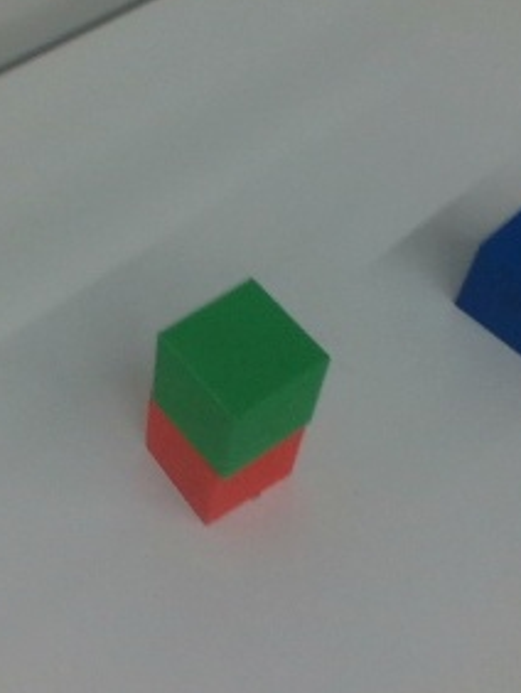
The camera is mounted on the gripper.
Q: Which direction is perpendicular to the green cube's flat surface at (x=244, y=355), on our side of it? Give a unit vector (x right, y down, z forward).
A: x=0.16, y=-0.49, z=-0.86
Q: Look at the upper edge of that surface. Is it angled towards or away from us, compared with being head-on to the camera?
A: Away
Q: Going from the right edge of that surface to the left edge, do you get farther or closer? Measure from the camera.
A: Closer
